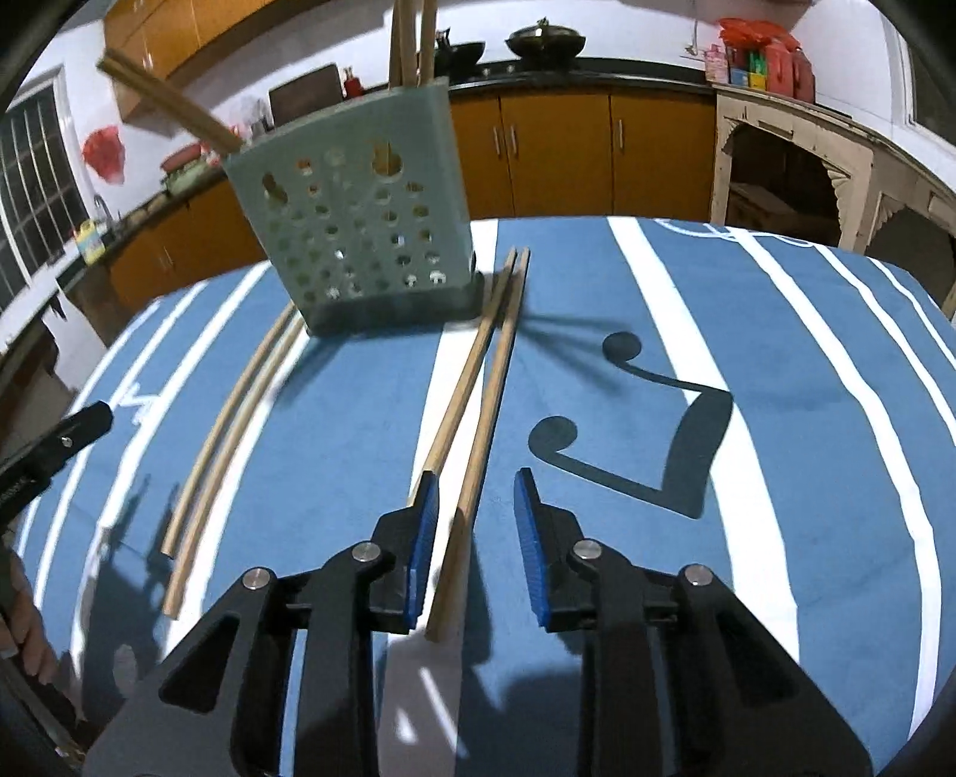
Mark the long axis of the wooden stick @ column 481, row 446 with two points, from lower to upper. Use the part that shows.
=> column 432, row 641 and column 526, row 248
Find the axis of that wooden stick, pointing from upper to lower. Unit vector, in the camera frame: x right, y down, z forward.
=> [-0.21, 0.75, -0.62]
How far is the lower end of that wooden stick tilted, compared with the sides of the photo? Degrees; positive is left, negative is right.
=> 13
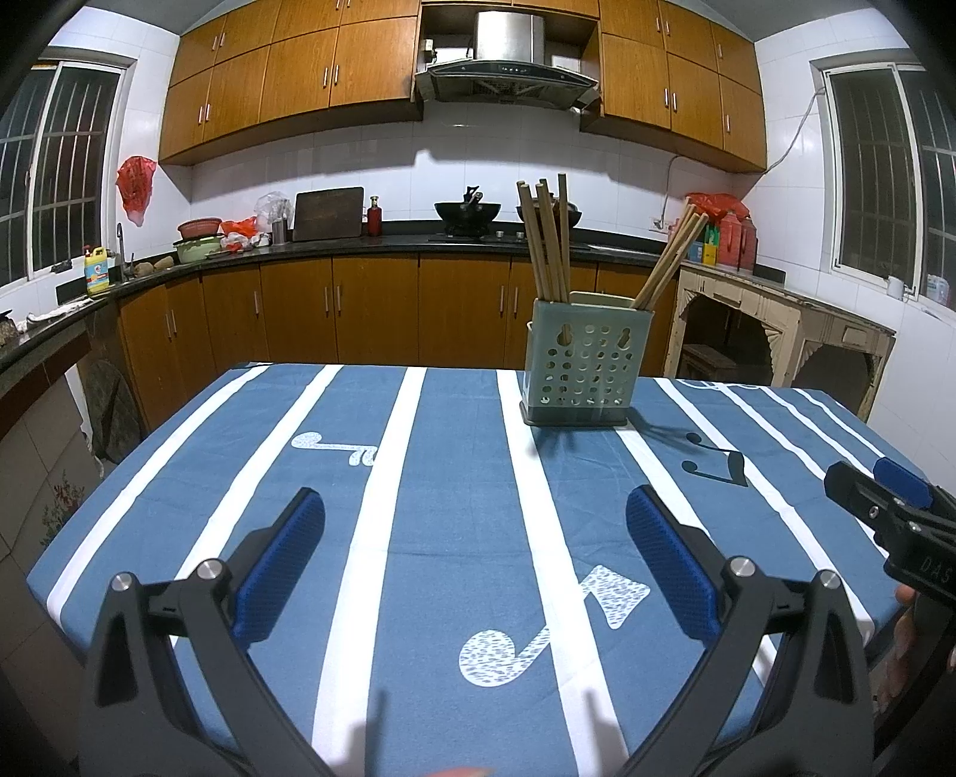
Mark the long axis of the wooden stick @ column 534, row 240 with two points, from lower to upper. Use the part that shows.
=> column 544, row 301 and column 522, row 181
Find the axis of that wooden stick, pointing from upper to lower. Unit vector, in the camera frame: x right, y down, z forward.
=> [0.24, 0.65, 0.72]
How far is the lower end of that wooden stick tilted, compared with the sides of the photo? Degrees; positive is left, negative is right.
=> -11
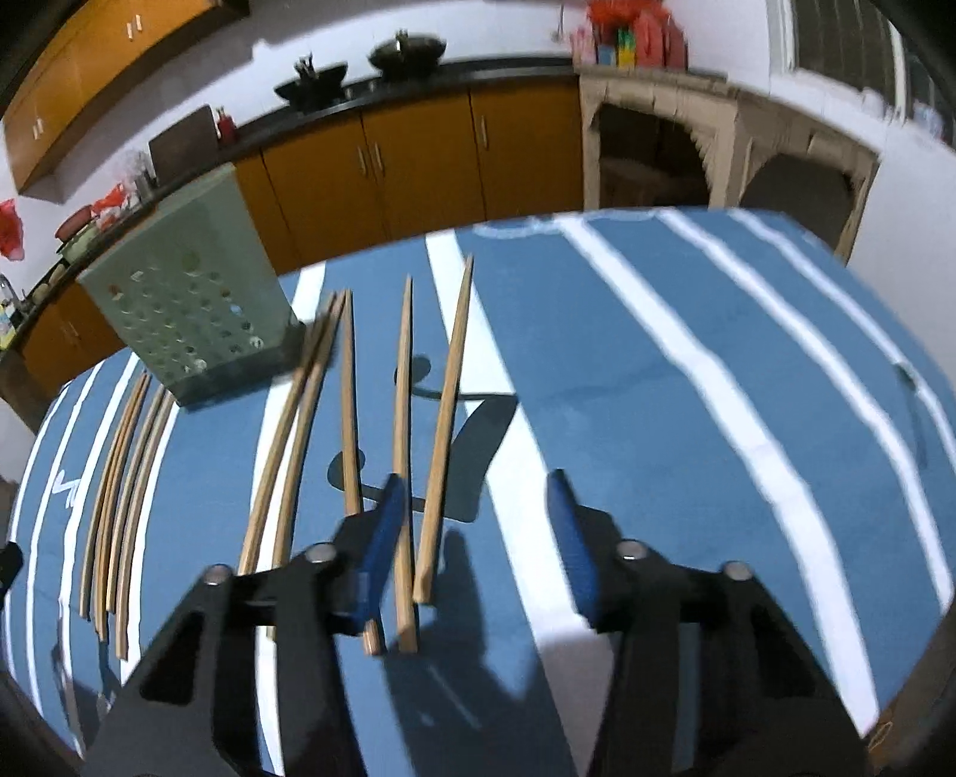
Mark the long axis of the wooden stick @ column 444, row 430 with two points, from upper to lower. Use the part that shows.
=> column 470, row 256 and column 422, row 603
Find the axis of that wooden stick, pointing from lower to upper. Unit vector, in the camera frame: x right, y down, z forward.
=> [0.06, -0.74, 0.67]
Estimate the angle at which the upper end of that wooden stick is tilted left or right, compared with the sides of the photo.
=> Right by 8°.
